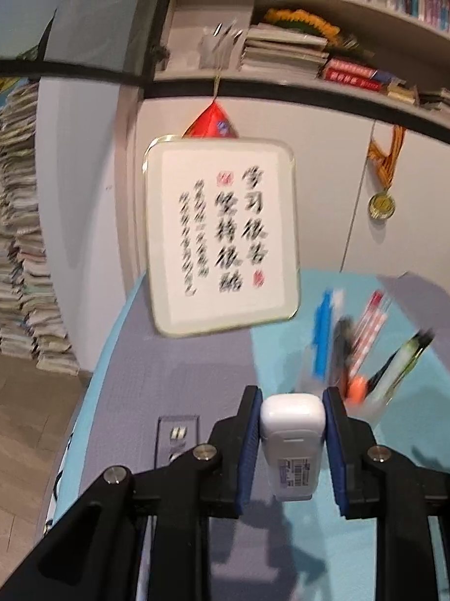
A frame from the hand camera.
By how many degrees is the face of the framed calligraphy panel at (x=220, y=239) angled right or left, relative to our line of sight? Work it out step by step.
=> Normal (right, down, forward): (0.24, 0.11, -0.96)
Result: Right by 13°.
